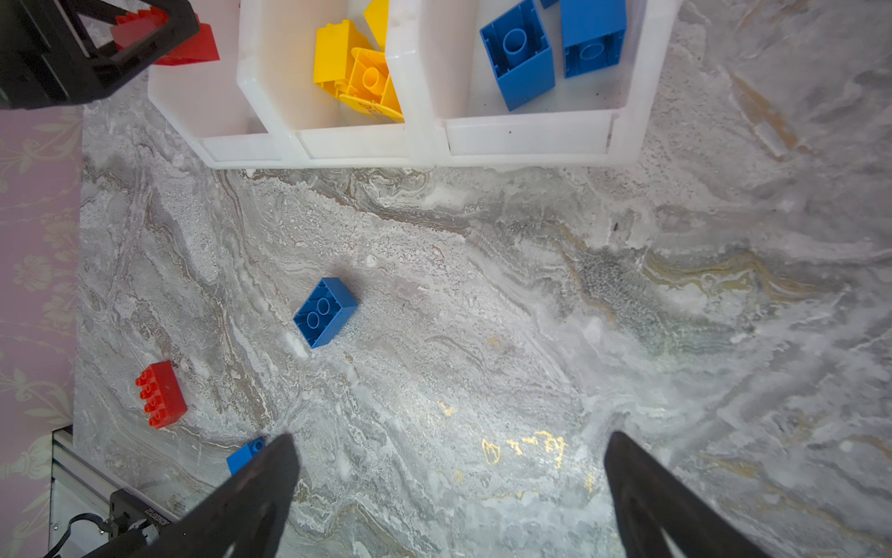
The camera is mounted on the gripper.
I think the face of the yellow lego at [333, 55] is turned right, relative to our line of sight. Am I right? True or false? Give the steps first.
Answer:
Normal (right, down, forward): (-0.39, 0.03, -0.92)
Result: false
